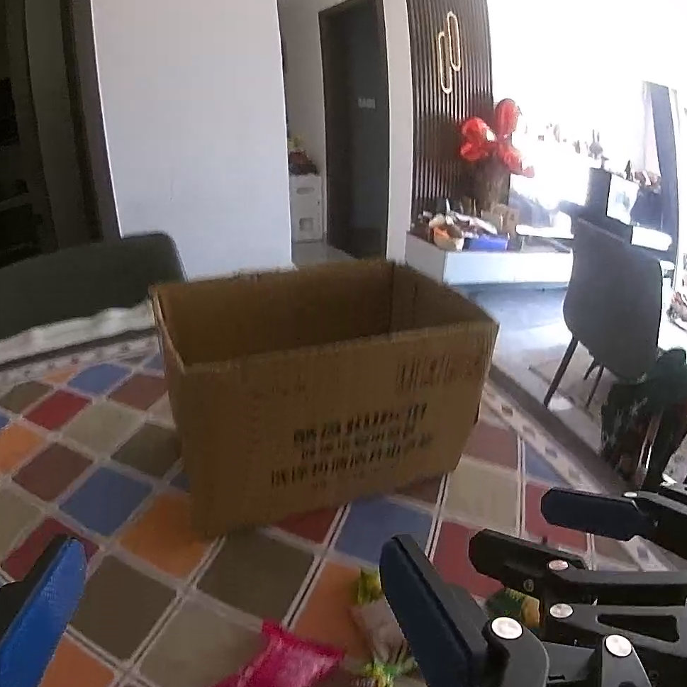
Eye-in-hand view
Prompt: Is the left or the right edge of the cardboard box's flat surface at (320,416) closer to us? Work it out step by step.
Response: Normal (right, down, forward): x=0.42, y=0.47, z=-0.78
Result: The left edge

